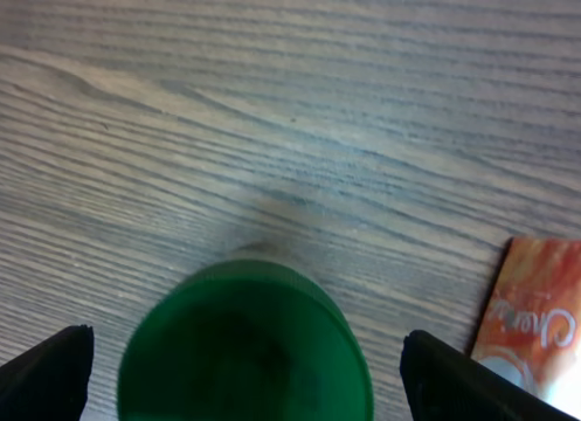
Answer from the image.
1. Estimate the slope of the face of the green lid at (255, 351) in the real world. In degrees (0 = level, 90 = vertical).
0 degrees
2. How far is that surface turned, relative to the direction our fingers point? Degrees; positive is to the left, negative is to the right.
4
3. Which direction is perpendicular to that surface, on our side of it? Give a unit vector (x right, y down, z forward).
(0.04, -0.03, -1.00)
